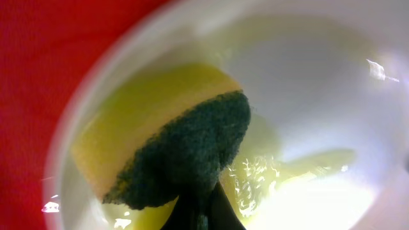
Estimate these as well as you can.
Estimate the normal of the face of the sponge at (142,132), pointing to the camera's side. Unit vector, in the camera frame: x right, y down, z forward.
(-0.07, 0.16, -0.98)
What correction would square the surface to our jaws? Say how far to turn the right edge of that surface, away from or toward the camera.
turn it away from the camera by 4°
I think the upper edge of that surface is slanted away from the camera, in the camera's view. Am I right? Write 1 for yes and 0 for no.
0
